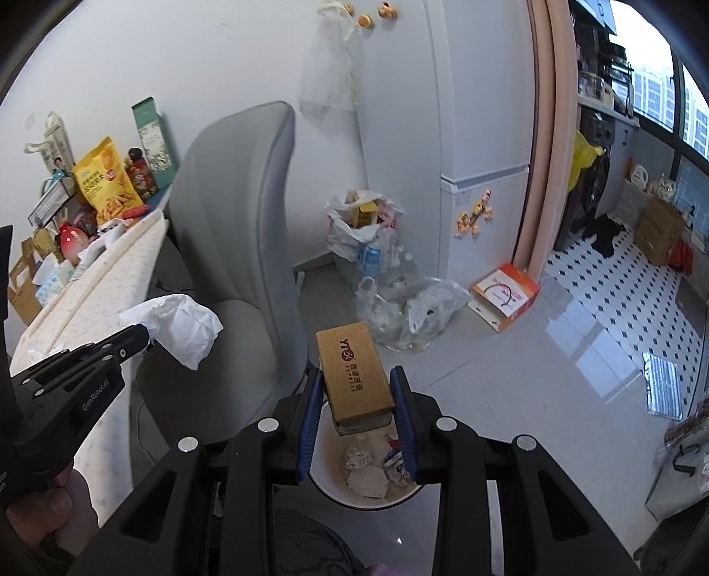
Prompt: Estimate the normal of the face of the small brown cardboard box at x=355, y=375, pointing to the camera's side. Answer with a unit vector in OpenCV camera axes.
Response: [-0.07, -0.68, -0.73]

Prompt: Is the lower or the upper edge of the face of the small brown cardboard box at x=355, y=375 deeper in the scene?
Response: Upper.

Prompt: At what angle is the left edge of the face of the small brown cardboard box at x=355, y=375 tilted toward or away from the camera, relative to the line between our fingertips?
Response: Away by 4°.

